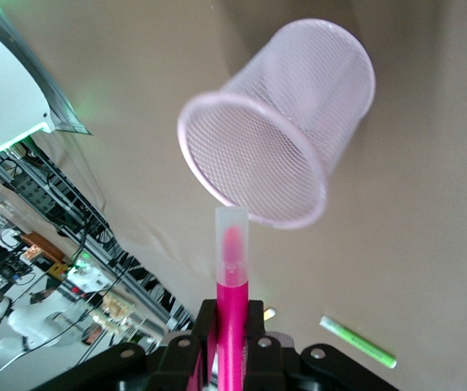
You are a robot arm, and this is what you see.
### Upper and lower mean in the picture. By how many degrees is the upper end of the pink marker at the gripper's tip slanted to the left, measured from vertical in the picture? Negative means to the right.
-1

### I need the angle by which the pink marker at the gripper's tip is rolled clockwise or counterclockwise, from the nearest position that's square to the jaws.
2° CW

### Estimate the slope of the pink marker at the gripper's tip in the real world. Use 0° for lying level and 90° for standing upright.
43°

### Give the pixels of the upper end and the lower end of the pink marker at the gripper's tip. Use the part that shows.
(x=233, y=207) and (x=230, y=390)

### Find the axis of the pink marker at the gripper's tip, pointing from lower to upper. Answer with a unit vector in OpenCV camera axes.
[0.02, -1.00, -0.03]

